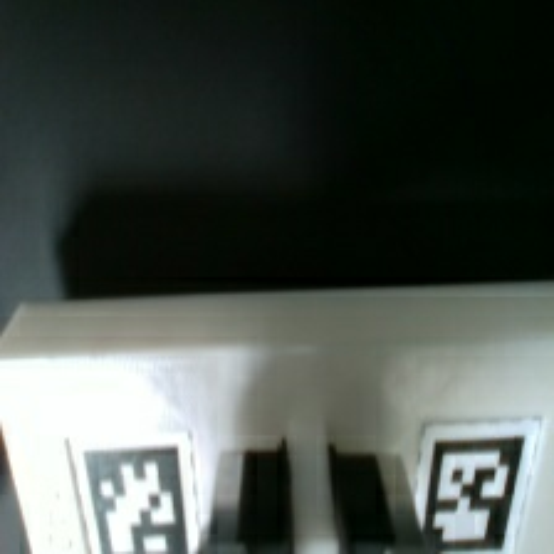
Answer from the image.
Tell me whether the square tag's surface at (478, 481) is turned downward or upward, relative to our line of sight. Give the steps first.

Normal (right, down, forward): (0.01, 0.44, -0.90)
Result: Downward.

